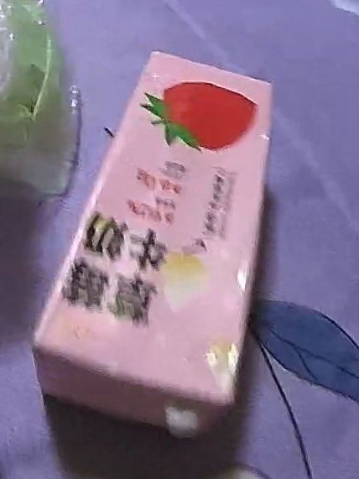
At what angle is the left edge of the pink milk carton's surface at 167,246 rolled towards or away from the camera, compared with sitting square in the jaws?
Towards by 9°.
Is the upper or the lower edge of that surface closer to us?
Lower.
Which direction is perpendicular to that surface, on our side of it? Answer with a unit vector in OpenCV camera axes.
(0.18, -0.53, -0.83)
